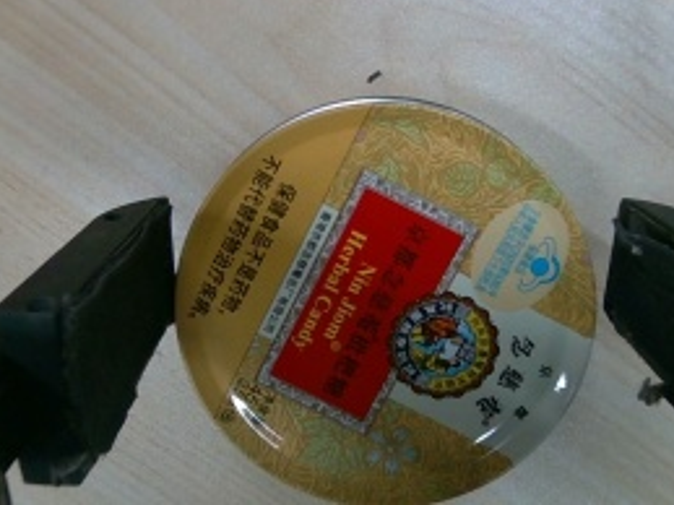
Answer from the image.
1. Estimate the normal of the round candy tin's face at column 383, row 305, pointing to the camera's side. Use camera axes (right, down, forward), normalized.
(-0.05, 0.22, -0.97)
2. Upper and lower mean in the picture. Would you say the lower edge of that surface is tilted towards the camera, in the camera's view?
no
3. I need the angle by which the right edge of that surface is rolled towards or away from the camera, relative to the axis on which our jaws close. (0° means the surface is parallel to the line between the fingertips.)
3° towards the camera
